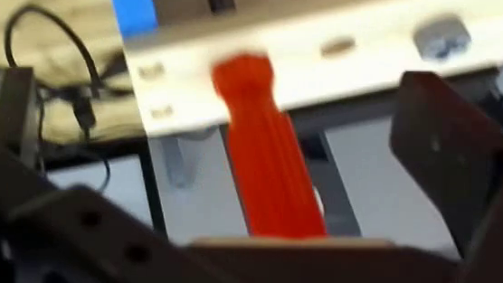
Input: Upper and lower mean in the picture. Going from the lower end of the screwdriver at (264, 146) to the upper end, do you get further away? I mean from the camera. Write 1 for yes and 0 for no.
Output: 1
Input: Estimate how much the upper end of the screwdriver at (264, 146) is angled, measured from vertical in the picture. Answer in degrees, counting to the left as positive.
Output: 16
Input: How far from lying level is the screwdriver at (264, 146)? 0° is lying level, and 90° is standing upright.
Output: 88 degrees
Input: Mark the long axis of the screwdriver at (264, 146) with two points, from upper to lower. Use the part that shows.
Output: (239, 55) and (292, 244)
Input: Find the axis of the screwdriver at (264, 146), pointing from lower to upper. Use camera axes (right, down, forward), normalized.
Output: x=-0.22, y=-0.90, z=0.38
